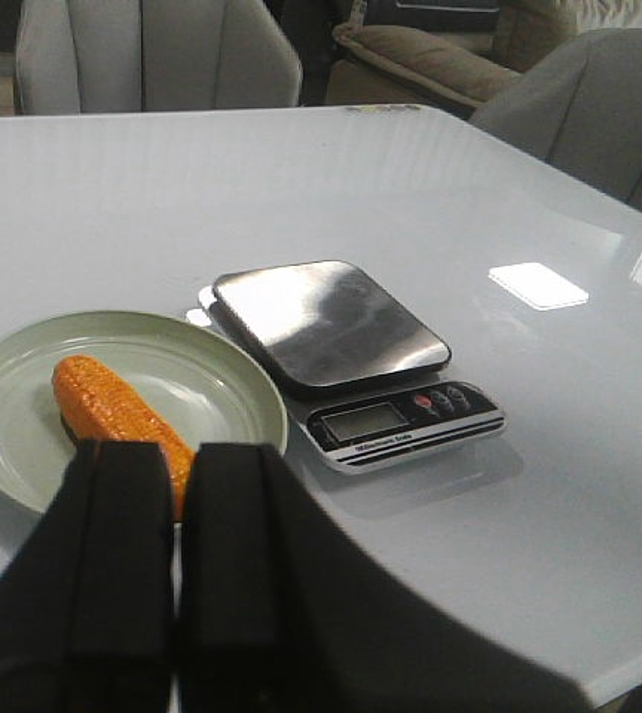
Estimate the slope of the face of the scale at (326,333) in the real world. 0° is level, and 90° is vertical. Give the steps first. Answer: Normal (right, down, forward): x=0.24, y=-0.78, z=-0.57
Up: x=0.23, y=-0.79, z=-0.57
Result: 1 degree.
